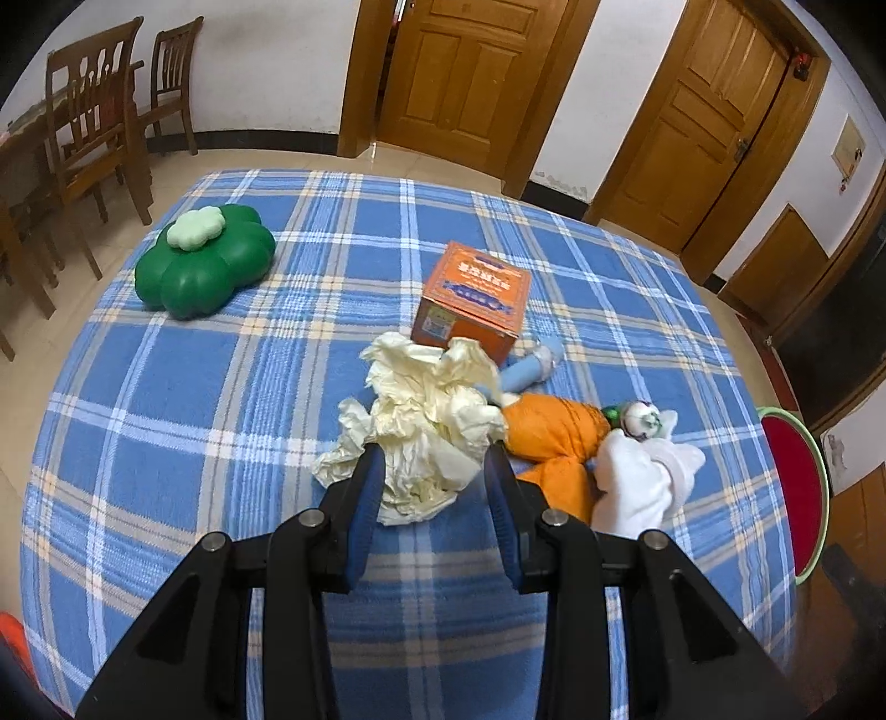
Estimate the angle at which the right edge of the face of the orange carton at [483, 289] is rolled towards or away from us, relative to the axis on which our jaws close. away from us by 12°
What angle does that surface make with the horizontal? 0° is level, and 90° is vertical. 2°
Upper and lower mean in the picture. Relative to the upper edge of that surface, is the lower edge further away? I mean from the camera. no
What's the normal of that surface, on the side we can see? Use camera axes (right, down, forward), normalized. x=0.23, y=-0.54, z=-0.81
